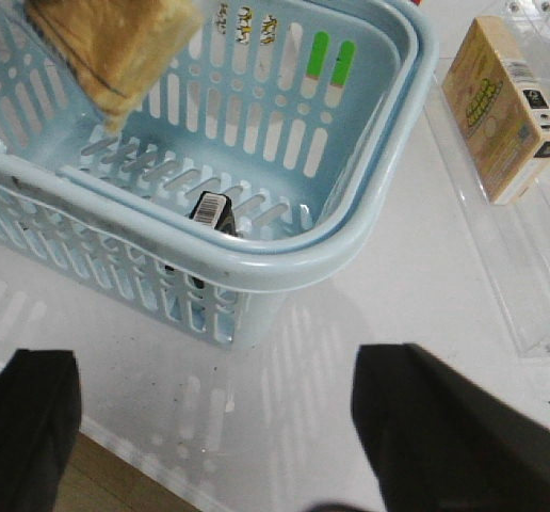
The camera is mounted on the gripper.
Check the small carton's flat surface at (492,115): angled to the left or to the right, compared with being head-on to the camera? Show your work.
Normal (right, down, forward): x=-0.98, y=0.03, z=-0.19
Result: left

